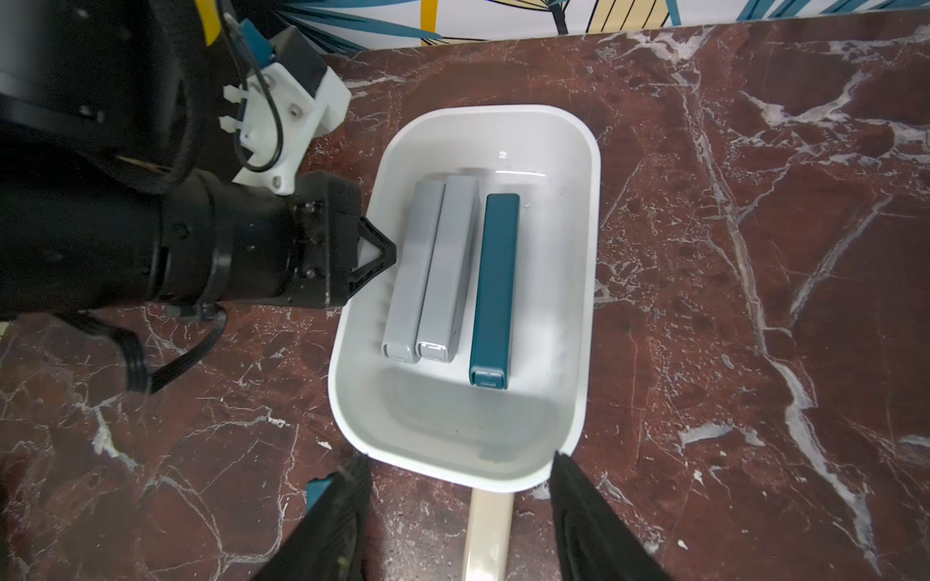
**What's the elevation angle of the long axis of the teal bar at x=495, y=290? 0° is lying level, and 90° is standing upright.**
1 degree

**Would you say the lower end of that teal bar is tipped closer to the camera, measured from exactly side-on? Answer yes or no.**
Yes

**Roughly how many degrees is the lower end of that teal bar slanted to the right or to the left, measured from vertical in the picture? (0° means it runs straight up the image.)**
5 degrees left

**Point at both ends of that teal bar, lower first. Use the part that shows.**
x=487, y=387 and x=504, y=193

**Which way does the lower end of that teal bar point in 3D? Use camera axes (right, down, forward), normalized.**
(-0.12, 0.95, -0.28)

